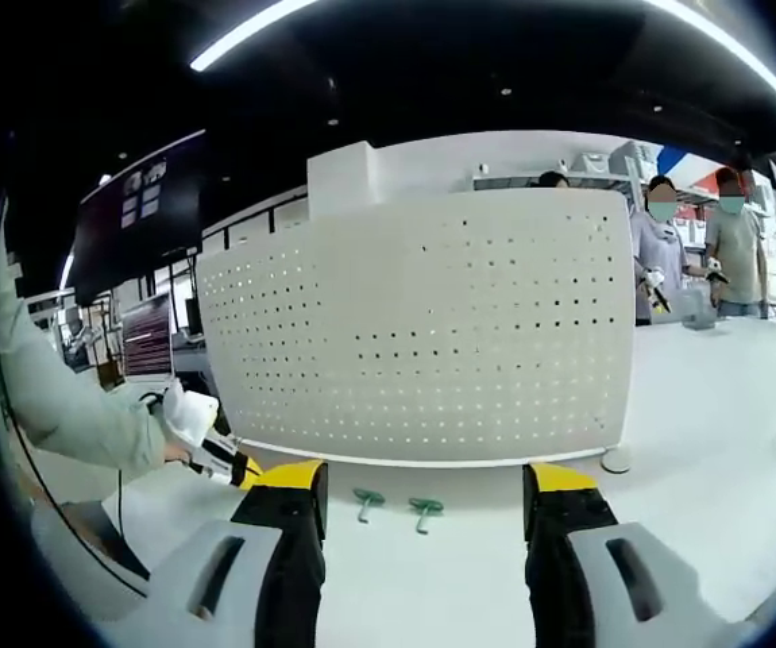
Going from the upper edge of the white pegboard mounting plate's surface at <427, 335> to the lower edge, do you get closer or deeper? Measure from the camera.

Deeper.

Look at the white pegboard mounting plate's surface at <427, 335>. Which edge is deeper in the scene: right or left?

Left.

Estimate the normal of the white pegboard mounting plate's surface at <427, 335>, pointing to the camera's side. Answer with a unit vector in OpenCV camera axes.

(-0.29, 0.19, -0.94)

